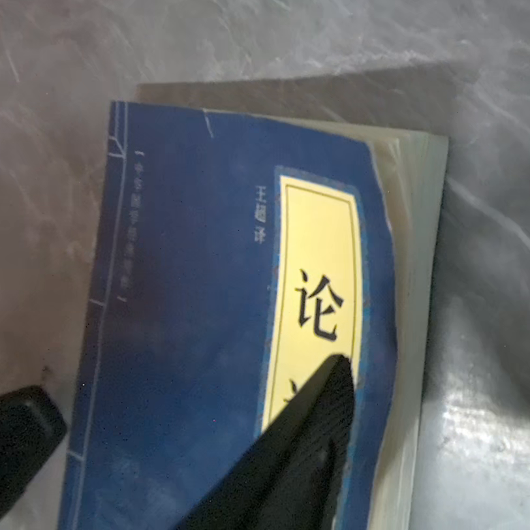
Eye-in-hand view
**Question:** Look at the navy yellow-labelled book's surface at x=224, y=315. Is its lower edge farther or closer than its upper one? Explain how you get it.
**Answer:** Normal (right, down, forward): x=-0.75, y=0.15, z=-0.64
Result: Farther

